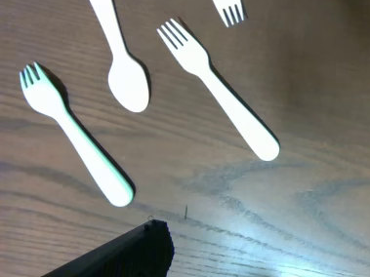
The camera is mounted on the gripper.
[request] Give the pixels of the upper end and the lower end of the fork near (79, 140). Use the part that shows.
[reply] (21, 67) and (129, 203)
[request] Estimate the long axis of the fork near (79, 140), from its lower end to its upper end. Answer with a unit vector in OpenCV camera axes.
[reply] [-0.58, -0.79, 0.19]
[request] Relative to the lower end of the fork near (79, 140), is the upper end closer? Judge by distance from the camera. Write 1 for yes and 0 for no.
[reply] 0
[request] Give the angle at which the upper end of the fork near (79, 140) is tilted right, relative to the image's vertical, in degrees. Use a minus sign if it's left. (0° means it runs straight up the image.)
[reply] -39
